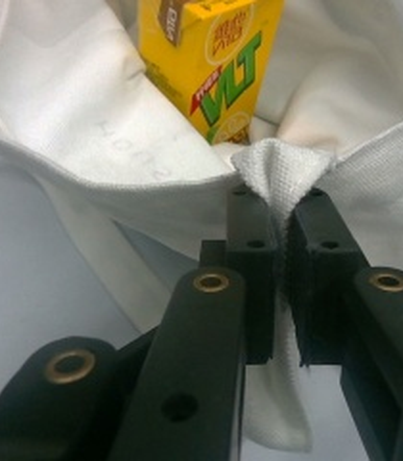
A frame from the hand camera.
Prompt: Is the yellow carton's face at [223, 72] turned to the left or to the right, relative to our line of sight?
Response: Right

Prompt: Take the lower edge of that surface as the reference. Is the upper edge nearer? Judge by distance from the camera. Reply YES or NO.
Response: YES

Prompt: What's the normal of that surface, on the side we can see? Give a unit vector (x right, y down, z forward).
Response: [0.69, 0.62, -0.38]

